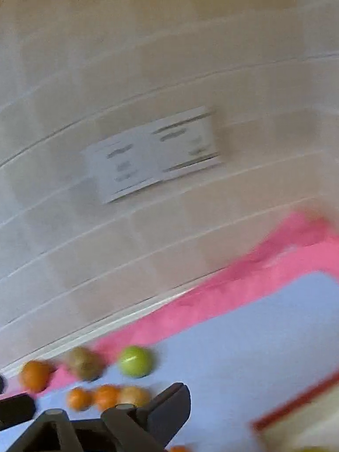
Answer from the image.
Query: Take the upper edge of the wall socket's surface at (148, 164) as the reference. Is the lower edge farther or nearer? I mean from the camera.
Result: farther
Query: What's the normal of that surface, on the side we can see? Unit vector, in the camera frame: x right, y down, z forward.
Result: [0.09, 0.38, -0.92]
